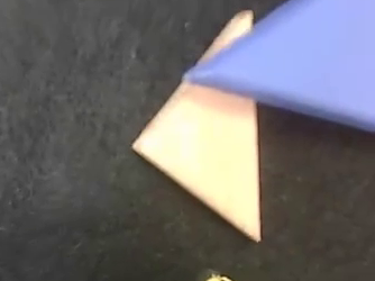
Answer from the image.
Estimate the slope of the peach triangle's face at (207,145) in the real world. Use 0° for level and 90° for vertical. 4 deg
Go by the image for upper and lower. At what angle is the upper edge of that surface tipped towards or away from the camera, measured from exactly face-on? towards by 6 deg
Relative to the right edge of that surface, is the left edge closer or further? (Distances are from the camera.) closer
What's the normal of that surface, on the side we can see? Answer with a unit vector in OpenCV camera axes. [0.25, 0.09, -0.96]
